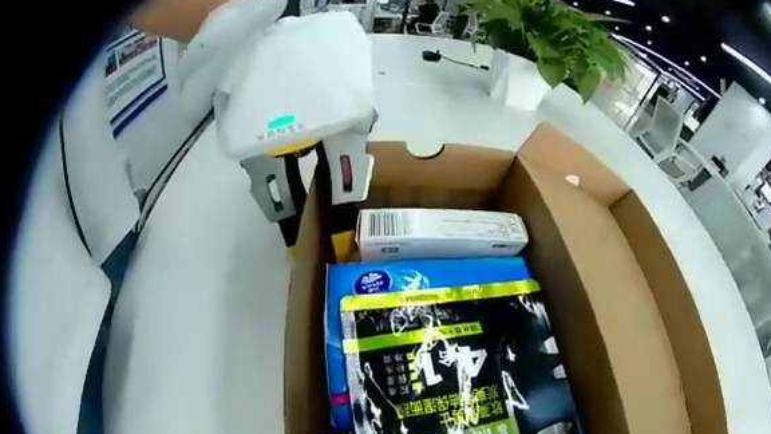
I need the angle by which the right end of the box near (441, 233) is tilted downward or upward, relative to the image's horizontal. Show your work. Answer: Ends: right (526, 234); left (356, 238)
Result: 1 degree up
